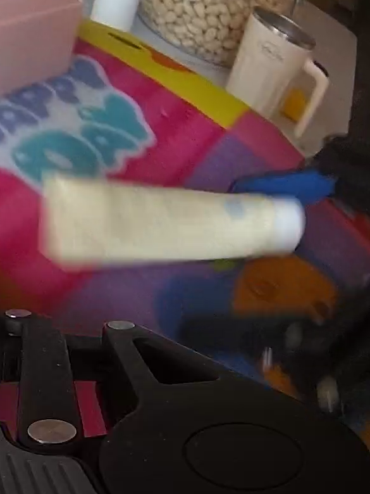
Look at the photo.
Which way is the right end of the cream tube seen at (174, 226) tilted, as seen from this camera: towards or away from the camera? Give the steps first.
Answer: Ends: right (304, 229); left (41, 221)
Axis, left to right (right, down, forward): (0.88, 0.03, 0.46)
Result: Away.
